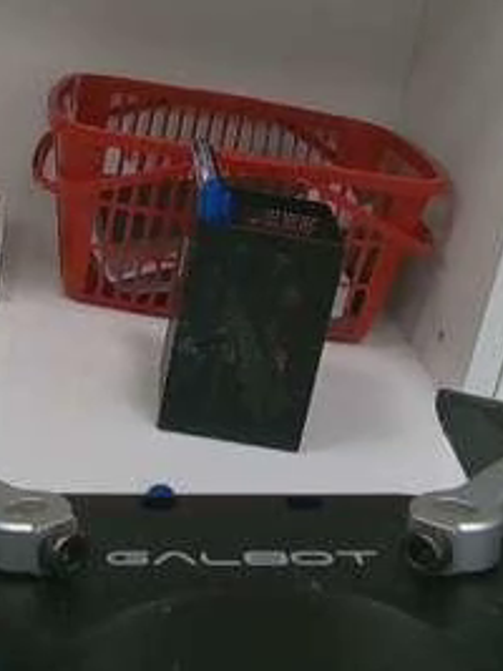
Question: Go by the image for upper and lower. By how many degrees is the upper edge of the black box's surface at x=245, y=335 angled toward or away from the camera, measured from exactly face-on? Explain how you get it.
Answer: Normal (right, down, forward): x=0.05, y=0.42, z=-0.90
Result: Toward the camera by 25°

